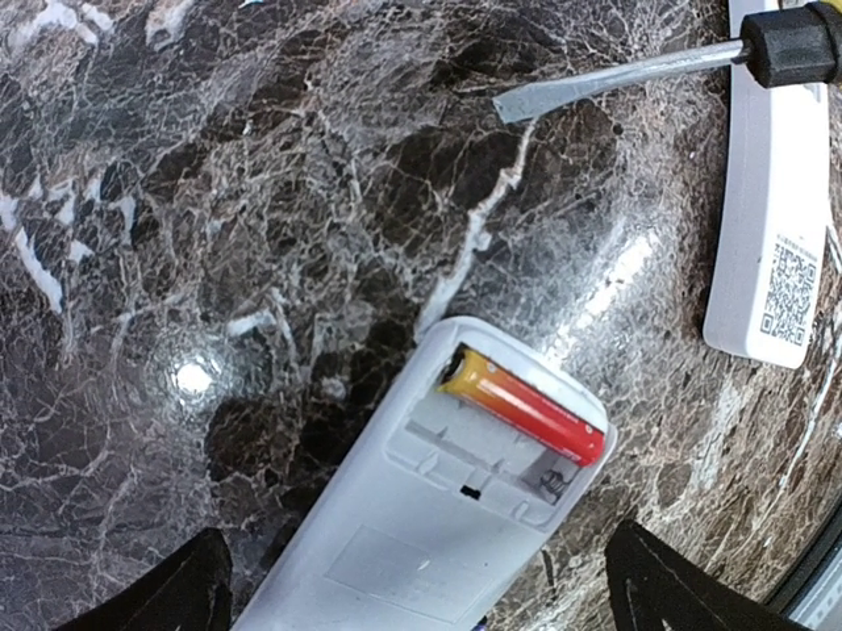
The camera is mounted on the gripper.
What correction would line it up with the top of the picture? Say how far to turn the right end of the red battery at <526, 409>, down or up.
turn it up by 31°
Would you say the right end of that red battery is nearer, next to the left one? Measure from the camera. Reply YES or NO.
NO
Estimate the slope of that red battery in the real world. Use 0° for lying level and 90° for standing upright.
0°
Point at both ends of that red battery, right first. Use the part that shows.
<601, 454> and <451, 363>
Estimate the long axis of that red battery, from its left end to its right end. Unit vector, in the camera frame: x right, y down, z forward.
x=0.83, y=0.52, z=0.21
